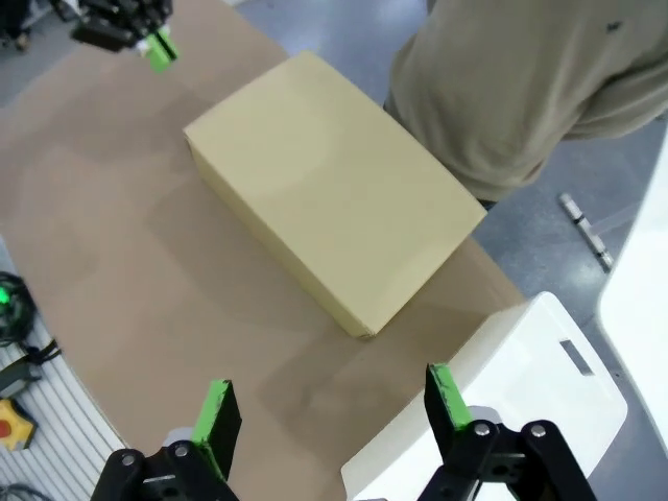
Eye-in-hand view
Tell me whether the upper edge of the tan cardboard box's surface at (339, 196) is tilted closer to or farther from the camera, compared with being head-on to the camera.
Farther
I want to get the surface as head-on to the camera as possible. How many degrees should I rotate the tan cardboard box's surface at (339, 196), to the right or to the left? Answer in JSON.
{"turn": "left", "degrees": 8}
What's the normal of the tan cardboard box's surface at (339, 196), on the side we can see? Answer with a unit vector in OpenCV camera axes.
(0.11, -0.25, -0.96)
